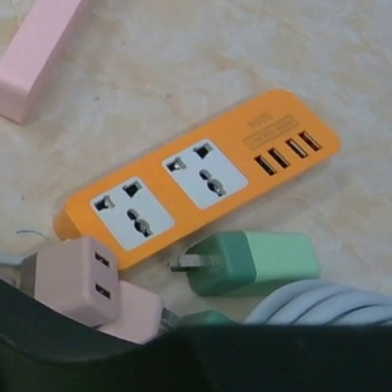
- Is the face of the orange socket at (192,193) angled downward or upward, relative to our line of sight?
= upward
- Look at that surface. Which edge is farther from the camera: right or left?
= the right edge
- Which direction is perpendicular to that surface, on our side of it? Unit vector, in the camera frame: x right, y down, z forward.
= x=0.38, y=-0.39, z=-0.84
